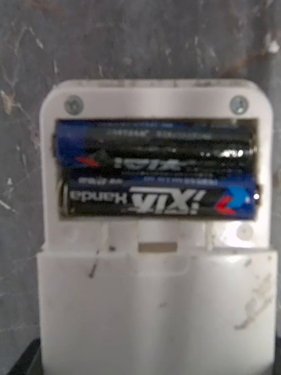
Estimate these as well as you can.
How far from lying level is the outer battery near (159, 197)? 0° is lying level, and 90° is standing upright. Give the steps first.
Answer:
Ends: right (259, 199); left (60, 195)
Axis, left to right (right, down, forward): [1.00, 0.02, -0.09]
Up: [-0.32, 0.21, -0.92]
Result: 13 degrees
